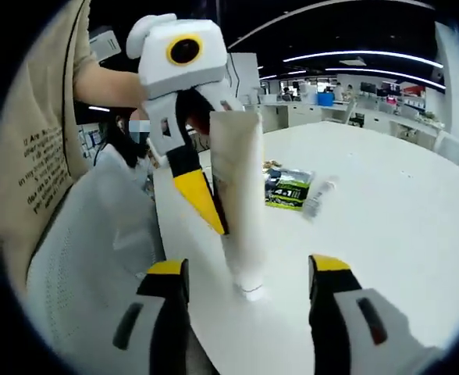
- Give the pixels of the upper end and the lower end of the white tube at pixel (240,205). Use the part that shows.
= (232,110) and (251,300)
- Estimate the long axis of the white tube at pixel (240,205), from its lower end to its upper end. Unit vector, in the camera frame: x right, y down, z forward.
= x=-0.11, y=-0.92, z=-0.37
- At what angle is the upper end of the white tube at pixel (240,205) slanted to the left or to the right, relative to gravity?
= Right by 5 degrees.
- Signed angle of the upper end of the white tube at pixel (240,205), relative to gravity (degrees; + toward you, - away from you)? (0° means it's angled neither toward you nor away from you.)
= -7
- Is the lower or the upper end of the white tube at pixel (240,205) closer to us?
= Upper.
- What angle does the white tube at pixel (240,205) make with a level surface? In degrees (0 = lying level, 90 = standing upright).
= 81 degrees.
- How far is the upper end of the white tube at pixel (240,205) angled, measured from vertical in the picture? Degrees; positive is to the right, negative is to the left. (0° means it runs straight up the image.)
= -6
